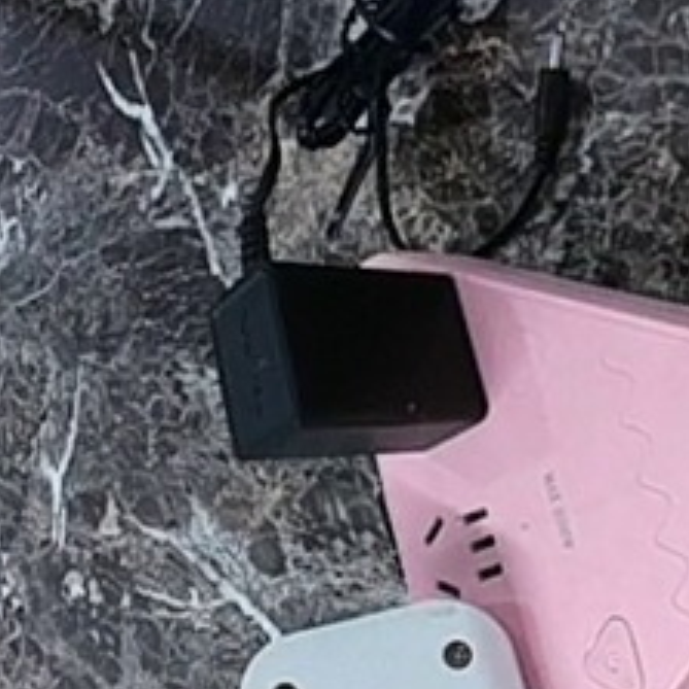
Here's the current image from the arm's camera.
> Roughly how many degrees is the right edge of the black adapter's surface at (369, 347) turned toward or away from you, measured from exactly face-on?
34° away
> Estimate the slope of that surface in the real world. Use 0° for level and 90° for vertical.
75°
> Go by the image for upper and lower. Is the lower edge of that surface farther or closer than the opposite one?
closer
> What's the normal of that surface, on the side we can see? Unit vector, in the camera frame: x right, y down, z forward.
x=0.51, y=-0.28, z=-0.81
